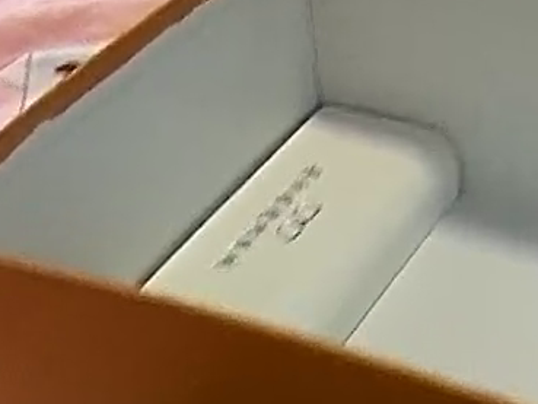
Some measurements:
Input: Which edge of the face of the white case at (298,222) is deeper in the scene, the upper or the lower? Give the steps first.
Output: Normal (right, down, forward): [-0.05, -0.80, -0.60]
Result: The upper edge.
